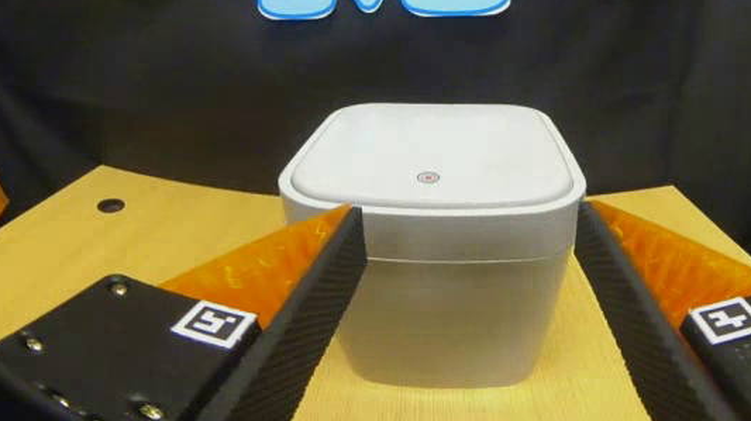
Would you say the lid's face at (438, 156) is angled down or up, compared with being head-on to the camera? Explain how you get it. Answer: Normal (right, down, forward): (-0.10, -0.81, -0.58)
Result: up
